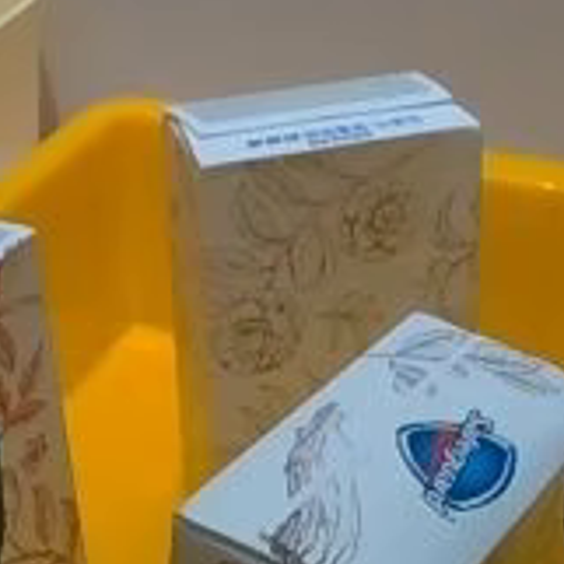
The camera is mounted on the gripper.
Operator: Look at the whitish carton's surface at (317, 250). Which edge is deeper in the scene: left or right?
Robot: Right
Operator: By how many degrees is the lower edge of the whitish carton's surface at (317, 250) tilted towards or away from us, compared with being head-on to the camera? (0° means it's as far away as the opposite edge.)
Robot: Away by 28 degrees
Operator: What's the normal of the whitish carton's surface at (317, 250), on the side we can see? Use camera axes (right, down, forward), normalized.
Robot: (0.29, 0.47, -0.83)
